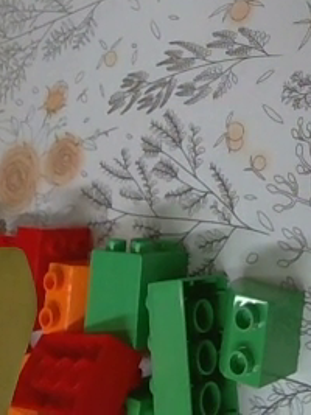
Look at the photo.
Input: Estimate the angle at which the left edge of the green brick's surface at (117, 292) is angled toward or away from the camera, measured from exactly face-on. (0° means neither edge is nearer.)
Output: 45° away from the camera.
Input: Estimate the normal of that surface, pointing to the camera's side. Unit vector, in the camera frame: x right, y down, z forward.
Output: [-0.67, -0.03, -0.74]
